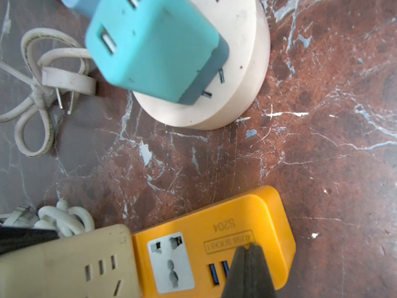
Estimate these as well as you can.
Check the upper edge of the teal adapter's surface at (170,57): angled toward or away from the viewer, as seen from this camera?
Toward the viewer
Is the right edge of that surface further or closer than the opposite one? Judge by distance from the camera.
Further
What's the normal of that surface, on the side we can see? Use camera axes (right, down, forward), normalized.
x=0.53, y=0.76, z=-0.38
